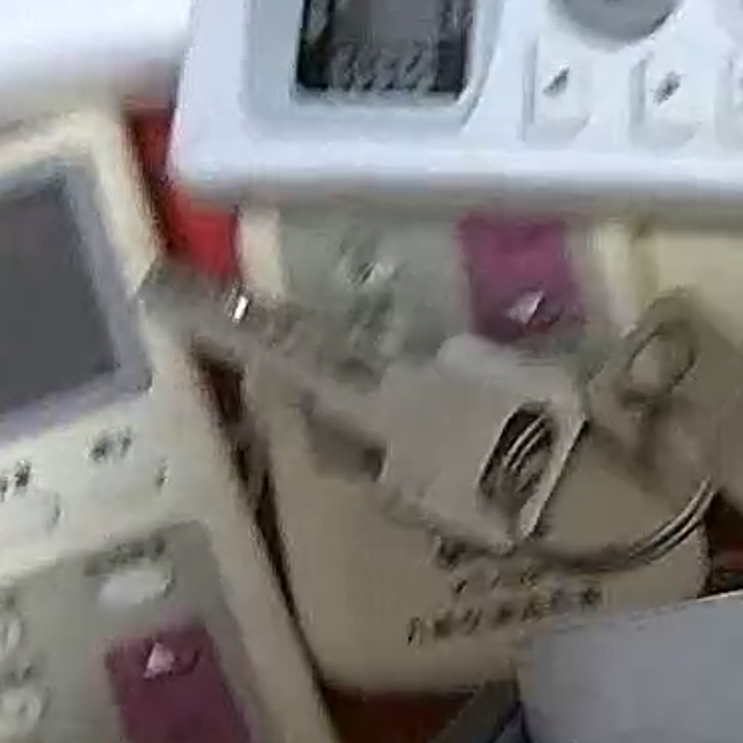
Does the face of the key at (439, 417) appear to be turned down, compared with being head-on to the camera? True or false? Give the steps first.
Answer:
Normal (right, down, forward): x=-0.03, y=-0.27, z=-0.96
Result: false
